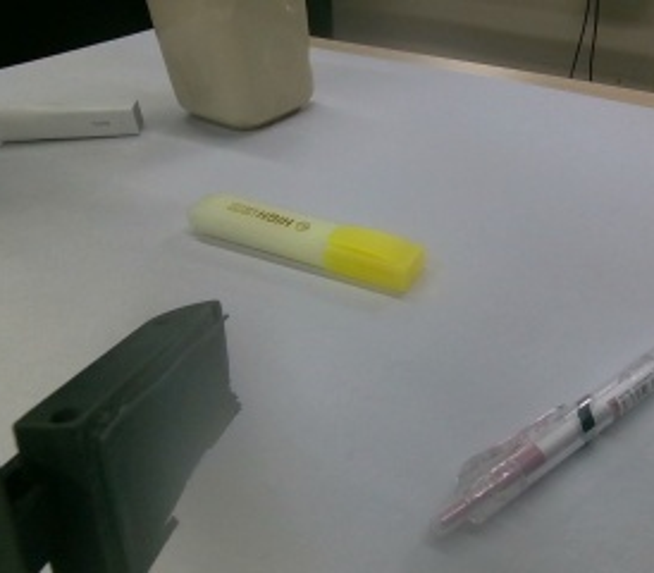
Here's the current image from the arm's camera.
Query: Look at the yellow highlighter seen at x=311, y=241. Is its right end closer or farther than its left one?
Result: closer
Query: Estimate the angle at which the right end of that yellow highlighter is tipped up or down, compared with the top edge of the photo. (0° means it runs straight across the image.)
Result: down by 17°
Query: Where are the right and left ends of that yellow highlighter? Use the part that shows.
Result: x=421, y=274 and x=191, y=205
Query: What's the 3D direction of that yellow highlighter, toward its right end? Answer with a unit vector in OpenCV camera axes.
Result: (0.84, 0.28, -0.46)
